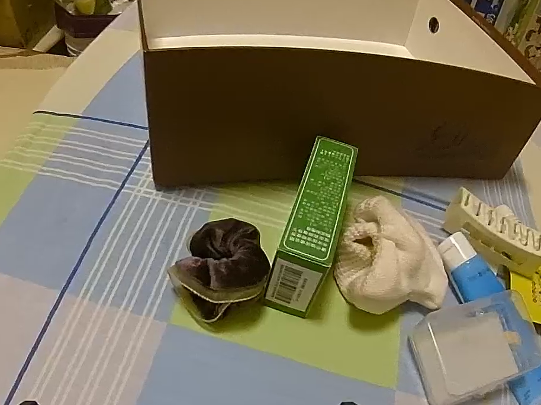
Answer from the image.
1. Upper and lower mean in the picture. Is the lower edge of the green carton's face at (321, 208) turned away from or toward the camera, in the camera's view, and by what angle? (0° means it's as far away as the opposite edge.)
45 degrees toward the camera
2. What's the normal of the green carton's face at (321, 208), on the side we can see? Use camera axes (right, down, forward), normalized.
x=0.16, y=-0.70, z=-0.70
